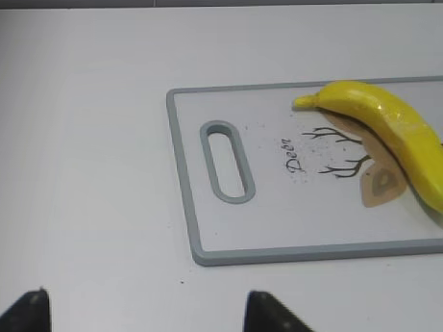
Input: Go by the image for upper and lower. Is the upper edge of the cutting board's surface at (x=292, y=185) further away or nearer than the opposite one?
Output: further away
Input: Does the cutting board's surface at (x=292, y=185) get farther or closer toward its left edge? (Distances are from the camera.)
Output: closer
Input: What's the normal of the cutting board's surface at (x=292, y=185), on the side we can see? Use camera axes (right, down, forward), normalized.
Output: x=0.12, y=-0.69, z=-0.72
